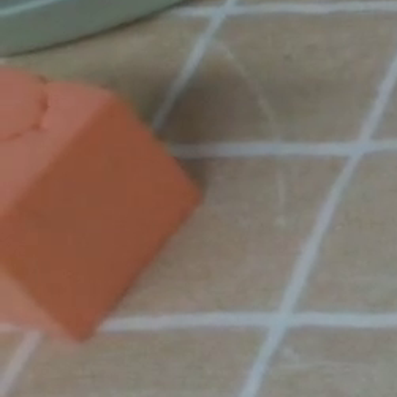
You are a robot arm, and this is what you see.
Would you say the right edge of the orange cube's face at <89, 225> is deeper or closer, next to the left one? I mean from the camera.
Deeper.

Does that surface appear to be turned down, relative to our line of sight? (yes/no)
Yes.

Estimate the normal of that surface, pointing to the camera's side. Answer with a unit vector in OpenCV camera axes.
[0.69, 0.24, -0.69]

